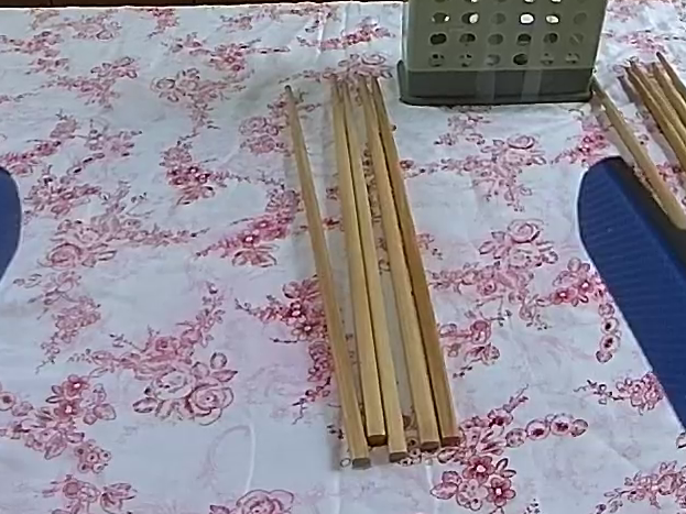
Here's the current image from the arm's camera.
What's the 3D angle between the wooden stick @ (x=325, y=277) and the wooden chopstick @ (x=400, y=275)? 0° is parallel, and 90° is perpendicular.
5 deg

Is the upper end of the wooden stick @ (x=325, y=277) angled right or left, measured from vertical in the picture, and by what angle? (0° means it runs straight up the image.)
11 deg left

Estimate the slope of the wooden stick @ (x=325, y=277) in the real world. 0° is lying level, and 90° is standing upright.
1 deg

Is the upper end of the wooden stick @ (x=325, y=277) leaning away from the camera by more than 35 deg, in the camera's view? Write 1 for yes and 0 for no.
1

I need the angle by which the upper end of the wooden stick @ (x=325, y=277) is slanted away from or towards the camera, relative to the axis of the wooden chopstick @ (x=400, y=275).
0 deg

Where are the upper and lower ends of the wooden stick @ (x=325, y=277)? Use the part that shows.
(x=288, y=86) and (x=363, y=465)

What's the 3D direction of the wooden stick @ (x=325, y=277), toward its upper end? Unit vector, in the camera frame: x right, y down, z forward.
[-0.16, -0.70, 0.70]

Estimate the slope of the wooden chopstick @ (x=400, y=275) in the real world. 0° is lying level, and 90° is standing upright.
0 deg

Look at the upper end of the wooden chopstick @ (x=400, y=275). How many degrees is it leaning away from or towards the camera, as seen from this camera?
46 deg away

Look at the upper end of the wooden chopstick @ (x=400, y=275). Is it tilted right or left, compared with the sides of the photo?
left

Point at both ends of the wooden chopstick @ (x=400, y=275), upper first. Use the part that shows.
(x=366, y=98) and (x=431, y=450)

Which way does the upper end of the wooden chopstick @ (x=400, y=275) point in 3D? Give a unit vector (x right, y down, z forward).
[-0.07, -0.71, 0.70]

